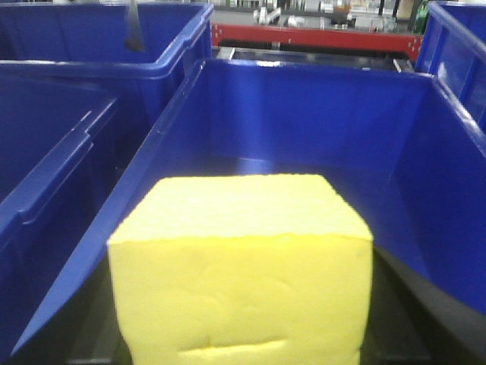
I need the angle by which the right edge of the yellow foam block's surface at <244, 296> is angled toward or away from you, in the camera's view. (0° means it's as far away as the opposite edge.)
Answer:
away by 6 deg
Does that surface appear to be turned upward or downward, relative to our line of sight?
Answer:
down
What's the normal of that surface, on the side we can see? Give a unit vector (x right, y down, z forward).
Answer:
[0.08, 0.29, -0.95]
